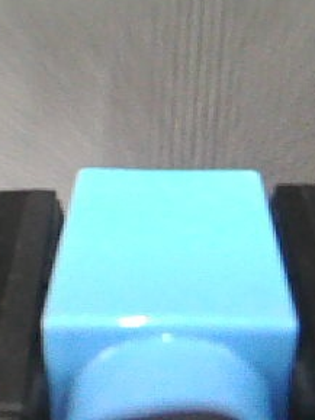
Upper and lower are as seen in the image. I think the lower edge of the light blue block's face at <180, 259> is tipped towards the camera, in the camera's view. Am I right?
Yes.

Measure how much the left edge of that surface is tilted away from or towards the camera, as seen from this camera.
Towards by 4 degrees.

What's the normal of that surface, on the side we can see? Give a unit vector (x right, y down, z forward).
x=0.03, y=-0.79, z=-0.61

